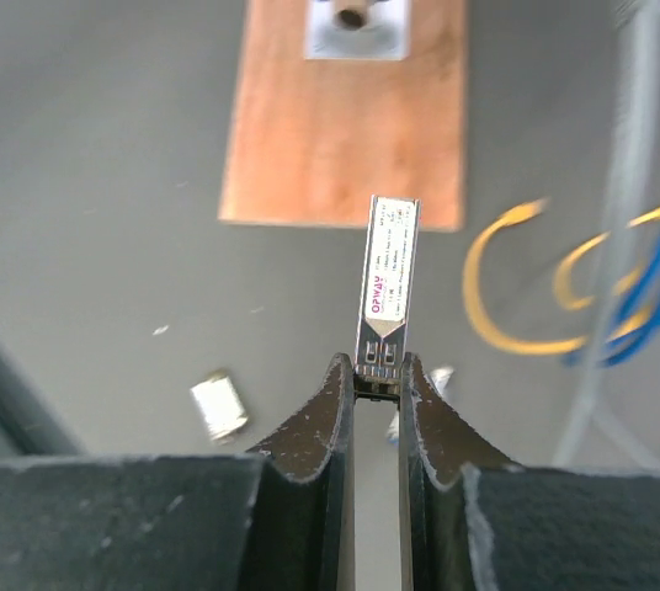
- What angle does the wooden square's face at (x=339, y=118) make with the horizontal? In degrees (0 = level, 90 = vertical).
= 0°
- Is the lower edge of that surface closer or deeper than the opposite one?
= closer
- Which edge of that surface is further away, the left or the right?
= left
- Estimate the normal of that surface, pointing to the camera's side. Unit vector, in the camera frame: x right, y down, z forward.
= (-0.16, -0.20, -0.97)
